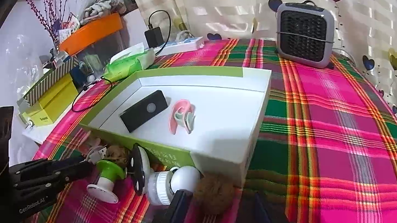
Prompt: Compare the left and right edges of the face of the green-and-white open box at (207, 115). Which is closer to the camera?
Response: right

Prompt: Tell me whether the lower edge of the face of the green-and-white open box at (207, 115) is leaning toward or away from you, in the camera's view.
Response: toward

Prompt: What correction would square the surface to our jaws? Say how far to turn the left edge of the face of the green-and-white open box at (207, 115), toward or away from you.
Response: turn it 7 degrees toward me

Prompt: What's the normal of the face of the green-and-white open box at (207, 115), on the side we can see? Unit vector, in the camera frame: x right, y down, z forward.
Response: [-0.21, -0.78, -0.59]

